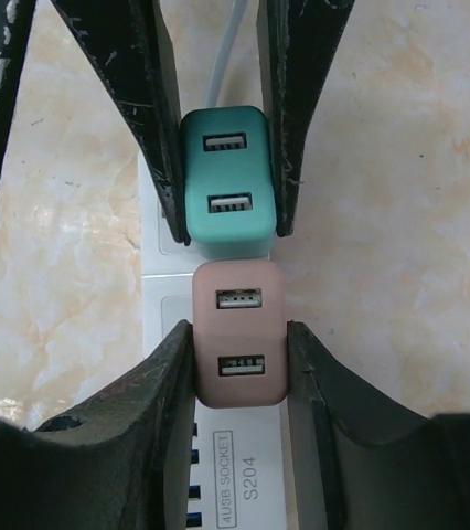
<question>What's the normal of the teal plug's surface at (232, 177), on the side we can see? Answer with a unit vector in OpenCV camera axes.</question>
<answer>[-0.04, -0.11, -0.99]</answer>
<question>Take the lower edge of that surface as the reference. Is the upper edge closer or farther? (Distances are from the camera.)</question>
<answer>farther</answer>
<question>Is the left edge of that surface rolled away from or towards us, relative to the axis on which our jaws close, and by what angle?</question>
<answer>0 deg</answer>
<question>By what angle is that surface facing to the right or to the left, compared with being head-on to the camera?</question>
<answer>3 deg left</answer>
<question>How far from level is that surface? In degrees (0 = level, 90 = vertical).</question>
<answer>3 deg</answer>
